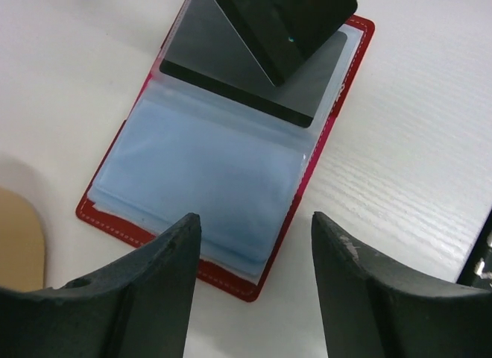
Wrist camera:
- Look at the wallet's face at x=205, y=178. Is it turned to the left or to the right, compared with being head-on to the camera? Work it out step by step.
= Normal (right, down, forward): (-0.12, -0.17, -0.98)
Result: Left.
